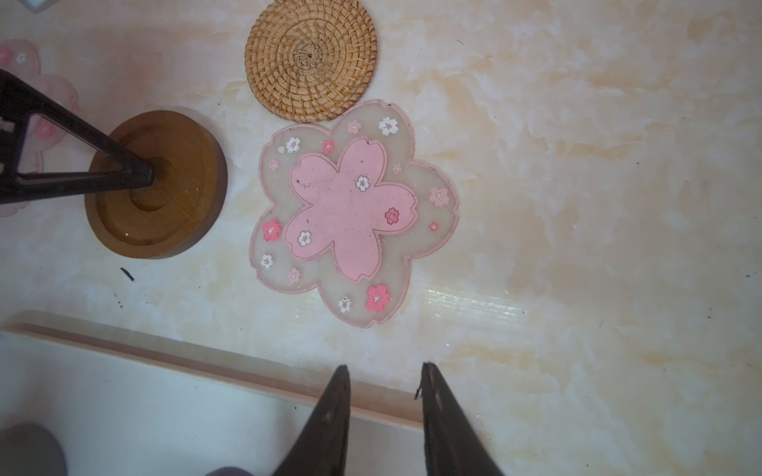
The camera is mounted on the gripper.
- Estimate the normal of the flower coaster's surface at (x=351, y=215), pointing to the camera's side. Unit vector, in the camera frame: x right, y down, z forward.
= x=-0.09, y=-0.13, z=-0.99
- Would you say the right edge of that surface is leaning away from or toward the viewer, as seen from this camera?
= Toward the viewer.
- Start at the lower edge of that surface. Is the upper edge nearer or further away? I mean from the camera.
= Further away.
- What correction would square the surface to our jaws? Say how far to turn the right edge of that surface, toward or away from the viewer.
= Turn it 5° away from the viewer.
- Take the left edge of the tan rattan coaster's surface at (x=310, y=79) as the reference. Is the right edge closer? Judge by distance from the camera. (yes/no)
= Yes.
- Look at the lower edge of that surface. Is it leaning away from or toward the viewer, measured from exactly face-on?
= Toward the viewer.
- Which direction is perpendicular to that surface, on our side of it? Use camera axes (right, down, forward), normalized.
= x=-0.09, y=-0.09, z=-0.99
